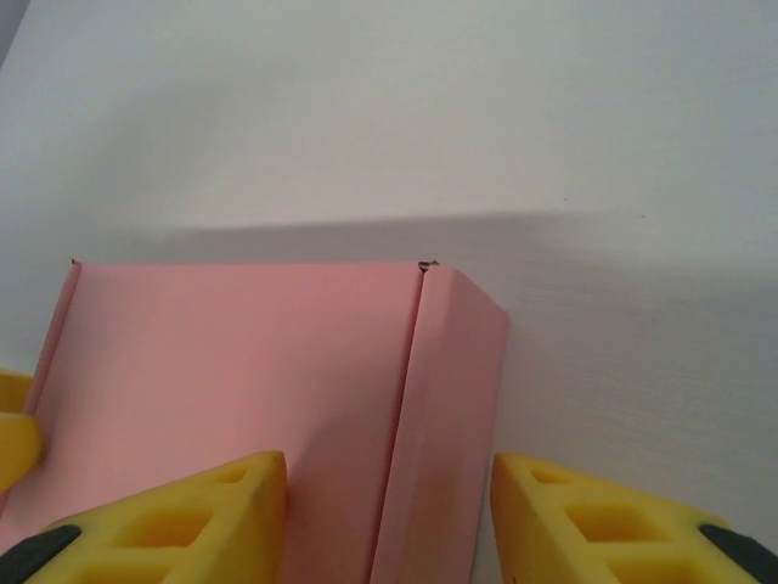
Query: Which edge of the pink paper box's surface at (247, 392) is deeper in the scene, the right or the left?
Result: the left edge
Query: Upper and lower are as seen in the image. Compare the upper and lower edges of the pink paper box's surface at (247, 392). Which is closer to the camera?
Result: the lower edge
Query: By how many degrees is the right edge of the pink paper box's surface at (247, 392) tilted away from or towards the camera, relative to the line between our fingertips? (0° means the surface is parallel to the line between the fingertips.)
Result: towards the camera by 30°
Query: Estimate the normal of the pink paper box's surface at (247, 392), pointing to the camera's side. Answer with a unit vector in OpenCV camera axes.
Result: x=-0.51, y=-0.27, z=-0.81
